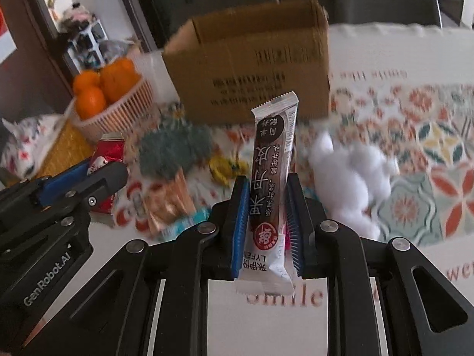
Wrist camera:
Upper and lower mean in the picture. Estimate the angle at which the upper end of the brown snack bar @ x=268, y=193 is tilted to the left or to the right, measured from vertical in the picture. 6° right.
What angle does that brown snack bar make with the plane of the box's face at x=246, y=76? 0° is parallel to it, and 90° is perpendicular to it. 70°.
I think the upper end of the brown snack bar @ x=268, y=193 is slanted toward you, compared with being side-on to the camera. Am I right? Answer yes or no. No.
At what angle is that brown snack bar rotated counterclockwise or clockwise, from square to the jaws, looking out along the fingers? 8° CW.
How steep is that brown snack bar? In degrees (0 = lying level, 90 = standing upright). 20°.
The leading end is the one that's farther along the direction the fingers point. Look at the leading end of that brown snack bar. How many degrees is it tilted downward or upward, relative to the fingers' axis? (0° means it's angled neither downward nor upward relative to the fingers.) 50° up.
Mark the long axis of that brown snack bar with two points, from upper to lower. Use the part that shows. x=278, y=90 and x=257, y=294
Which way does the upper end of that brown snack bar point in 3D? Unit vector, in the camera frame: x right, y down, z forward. (0.14, -0.98, 0.17)
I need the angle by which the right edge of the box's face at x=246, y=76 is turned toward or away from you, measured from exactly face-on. 10° toward.
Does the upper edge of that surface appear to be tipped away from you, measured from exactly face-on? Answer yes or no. No.
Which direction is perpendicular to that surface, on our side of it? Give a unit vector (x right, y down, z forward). (-0.15, 0.85, -0.50)
